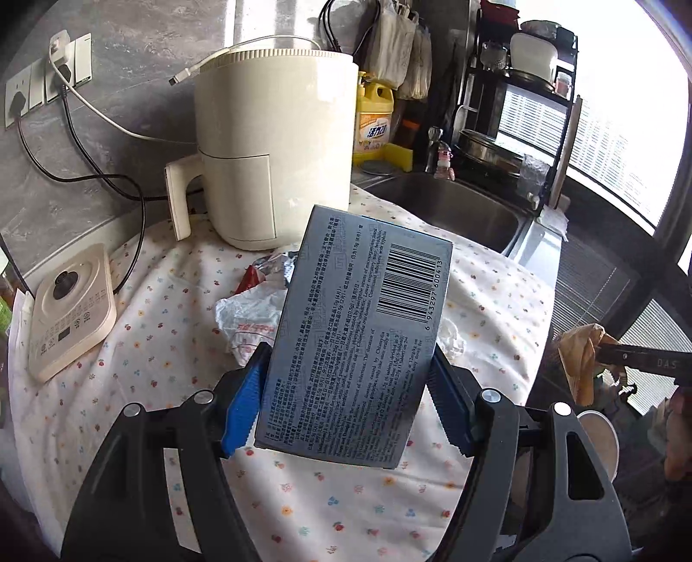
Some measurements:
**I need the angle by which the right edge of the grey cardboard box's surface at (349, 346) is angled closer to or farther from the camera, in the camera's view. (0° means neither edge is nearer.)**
Farther by 4°

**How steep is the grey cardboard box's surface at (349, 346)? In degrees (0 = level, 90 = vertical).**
37°

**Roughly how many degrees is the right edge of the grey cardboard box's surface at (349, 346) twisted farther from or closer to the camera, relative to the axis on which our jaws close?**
Farther by 2°

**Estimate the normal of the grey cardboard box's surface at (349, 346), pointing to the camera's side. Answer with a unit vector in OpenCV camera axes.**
(0.05, -0.15, -0.99)

